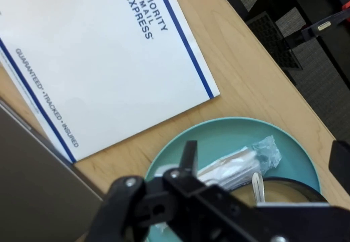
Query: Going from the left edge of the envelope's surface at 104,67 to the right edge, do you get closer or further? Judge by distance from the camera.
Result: Closer.
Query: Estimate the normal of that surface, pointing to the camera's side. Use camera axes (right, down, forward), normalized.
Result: [-0.09, 0.16, -0.98]
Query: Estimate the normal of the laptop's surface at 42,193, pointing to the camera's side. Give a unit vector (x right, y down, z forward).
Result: [-0.09, 0.20, -0.97]
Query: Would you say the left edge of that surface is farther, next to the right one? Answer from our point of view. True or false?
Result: True.
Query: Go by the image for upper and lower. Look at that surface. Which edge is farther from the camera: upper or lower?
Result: The lower edge.
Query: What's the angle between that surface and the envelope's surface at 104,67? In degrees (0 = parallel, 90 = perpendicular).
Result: 3°.
